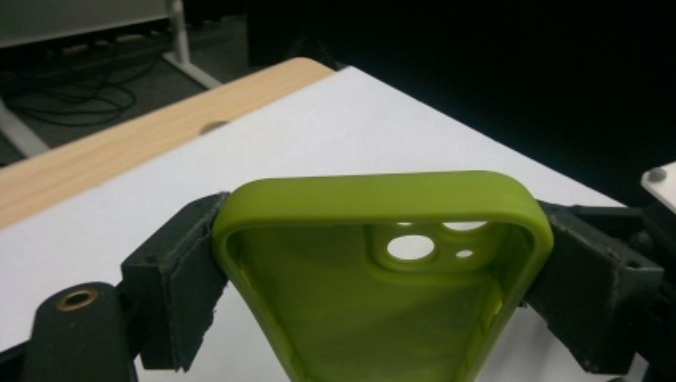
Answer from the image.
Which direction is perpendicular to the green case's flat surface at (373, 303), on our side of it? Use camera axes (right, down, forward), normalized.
(-0.02, 0.62, -0.78)

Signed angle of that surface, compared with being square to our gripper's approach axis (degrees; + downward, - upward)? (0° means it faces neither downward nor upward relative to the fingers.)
21

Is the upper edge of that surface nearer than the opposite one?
Yes

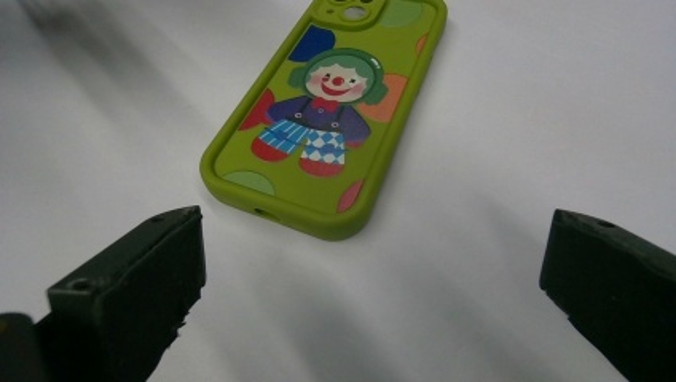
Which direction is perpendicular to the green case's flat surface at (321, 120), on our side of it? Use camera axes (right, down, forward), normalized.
(-0.09, -0.50, -0.86)

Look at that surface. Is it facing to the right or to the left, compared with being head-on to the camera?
To the left

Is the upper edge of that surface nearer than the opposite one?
No

